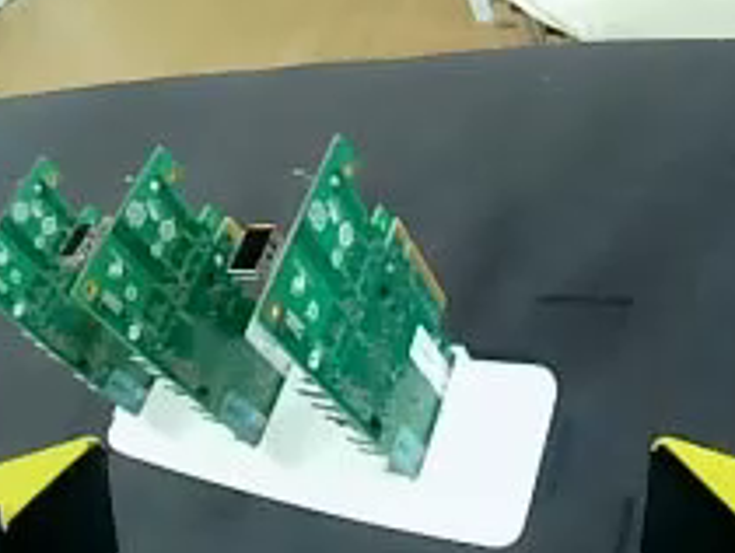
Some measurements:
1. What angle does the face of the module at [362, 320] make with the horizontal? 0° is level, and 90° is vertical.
90°
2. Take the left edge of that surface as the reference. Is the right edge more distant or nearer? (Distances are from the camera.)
More distant
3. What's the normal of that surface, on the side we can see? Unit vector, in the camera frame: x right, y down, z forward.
[0.85, 0.07, -0.52]
